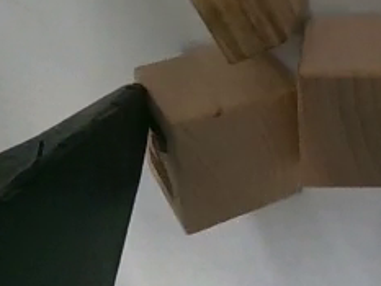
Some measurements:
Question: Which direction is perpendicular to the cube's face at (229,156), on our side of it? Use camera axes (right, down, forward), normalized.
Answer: x=0.15, y=0.53, z=-0.83

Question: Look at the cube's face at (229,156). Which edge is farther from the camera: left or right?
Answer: Right.

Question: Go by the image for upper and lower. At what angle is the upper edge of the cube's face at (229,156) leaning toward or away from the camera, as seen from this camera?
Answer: 34° toward.

